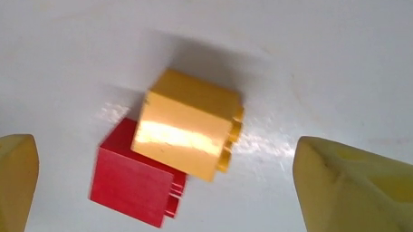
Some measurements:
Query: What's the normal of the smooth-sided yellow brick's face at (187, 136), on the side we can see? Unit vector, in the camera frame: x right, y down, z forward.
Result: x=-0.15, y=0.41, z=-0.90
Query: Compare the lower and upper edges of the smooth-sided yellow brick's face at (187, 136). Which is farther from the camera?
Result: lower
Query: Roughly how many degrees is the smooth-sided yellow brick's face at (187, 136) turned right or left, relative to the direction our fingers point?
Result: left by 16 degrees
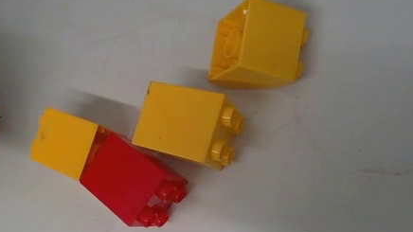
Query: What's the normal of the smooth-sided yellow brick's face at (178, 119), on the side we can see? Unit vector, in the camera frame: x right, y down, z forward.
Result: x=-0.28, y=-0.24, z=-0.93
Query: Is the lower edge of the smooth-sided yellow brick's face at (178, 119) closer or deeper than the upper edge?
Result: closer
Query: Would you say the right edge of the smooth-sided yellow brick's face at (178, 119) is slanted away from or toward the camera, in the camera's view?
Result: toward
